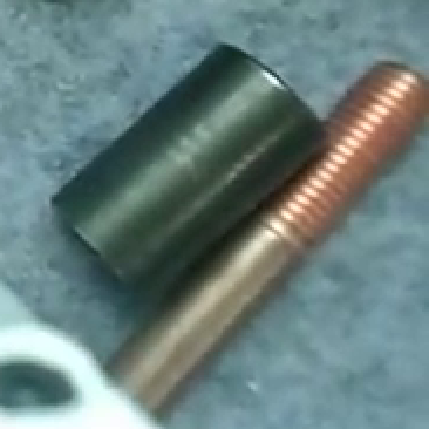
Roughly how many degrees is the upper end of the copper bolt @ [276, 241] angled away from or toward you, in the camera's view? away by 7°
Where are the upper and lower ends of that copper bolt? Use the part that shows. [425, 79] and [131, 395]
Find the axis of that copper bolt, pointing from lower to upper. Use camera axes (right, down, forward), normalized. (0.66, -0.75, 0.10)
